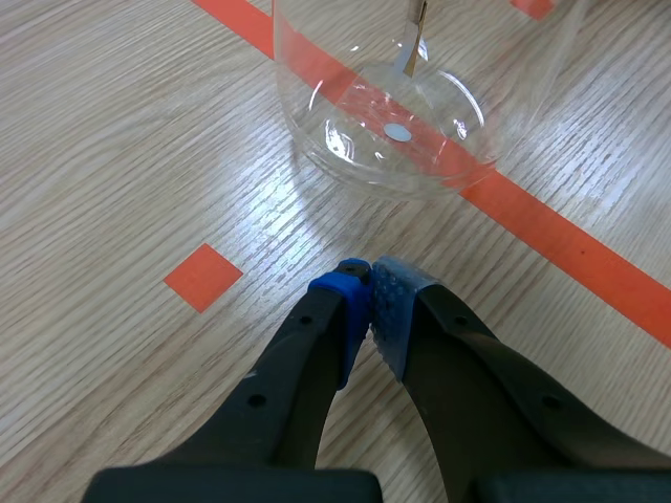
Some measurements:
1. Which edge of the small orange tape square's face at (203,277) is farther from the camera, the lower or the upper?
upper
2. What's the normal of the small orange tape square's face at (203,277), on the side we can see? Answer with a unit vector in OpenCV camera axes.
(0.00, -0.45, -0.89)
